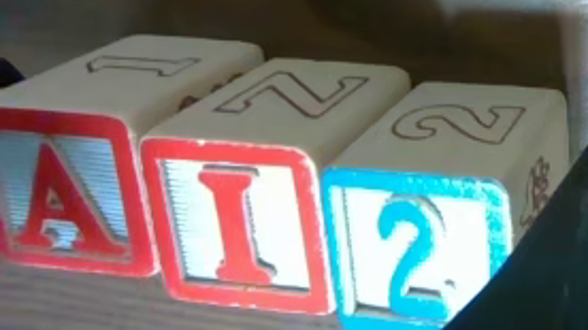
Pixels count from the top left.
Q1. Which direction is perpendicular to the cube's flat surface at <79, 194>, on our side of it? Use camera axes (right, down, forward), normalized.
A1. (-0.55, 0.46, -0.69)

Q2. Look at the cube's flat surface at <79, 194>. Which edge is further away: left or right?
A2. the left edge

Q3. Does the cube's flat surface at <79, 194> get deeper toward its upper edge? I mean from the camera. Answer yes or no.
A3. no

